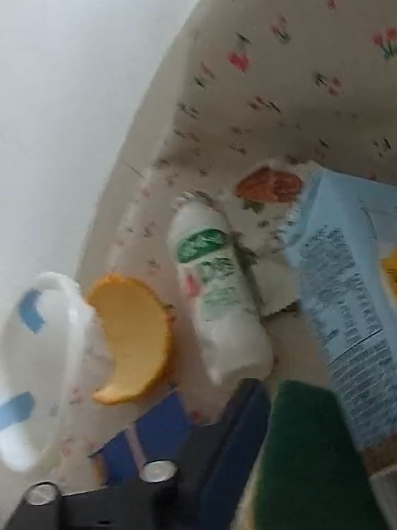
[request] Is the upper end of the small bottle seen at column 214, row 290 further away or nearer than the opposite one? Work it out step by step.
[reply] Ends: upper column 186, row 193; lower column 247, row 385
Axis, lower to upper (right, down, forward): [-0.23, -0.78, 0.58]
Result: further away
